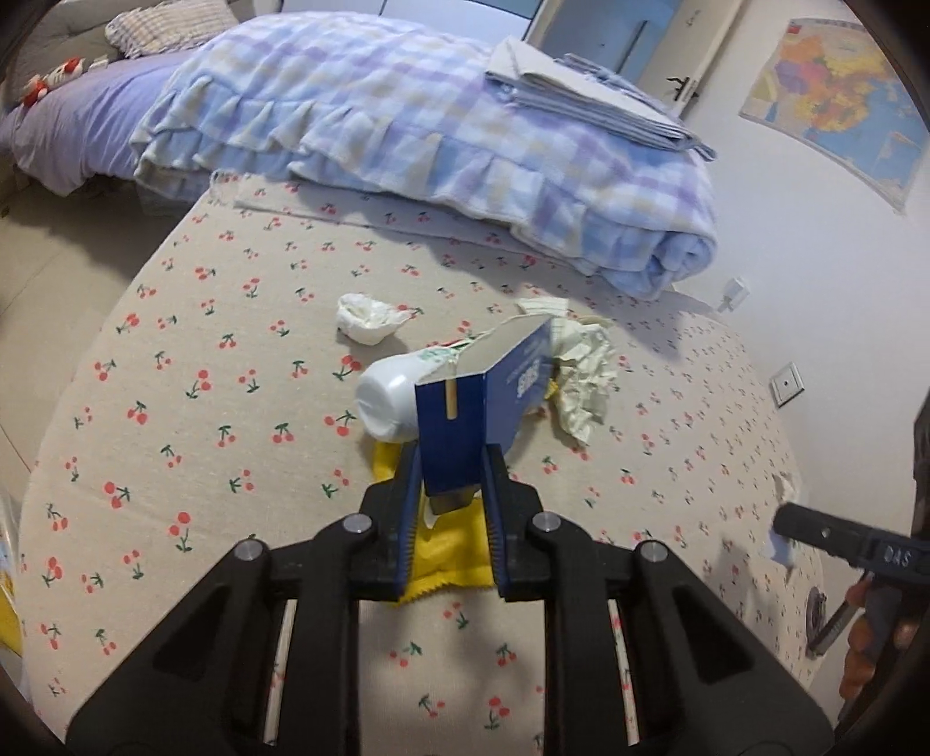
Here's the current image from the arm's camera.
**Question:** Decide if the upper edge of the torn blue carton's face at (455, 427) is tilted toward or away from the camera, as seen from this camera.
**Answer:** toward

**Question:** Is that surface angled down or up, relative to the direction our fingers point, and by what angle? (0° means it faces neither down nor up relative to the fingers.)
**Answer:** 4 degrees down

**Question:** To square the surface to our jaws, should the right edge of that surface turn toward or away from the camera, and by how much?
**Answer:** turn it 10 degrees toward the camera

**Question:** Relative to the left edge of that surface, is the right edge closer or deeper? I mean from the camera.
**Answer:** deeper

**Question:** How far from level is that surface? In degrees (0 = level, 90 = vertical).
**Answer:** 56 degrees

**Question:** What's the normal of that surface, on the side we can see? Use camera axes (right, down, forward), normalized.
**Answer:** x=0.22, y=0.36, z=-0.91

